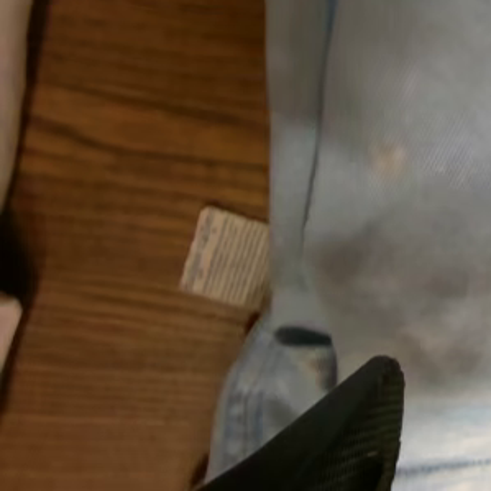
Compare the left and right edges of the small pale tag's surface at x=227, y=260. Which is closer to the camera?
right
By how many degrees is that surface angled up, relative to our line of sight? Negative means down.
-29
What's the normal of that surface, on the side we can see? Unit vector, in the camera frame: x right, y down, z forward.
(-0.22, 0.46, -0.86)
